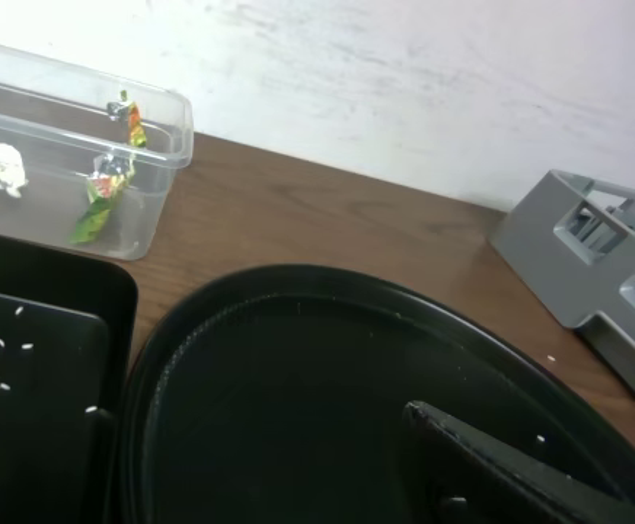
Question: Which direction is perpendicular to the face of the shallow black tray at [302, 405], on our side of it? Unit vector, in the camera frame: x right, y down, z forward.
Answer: (0.41, -0.75, -0.52)

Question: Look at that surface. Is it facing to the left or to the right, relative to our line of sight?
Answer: right

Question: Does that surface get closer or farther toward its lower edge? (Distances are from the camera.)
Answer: closer

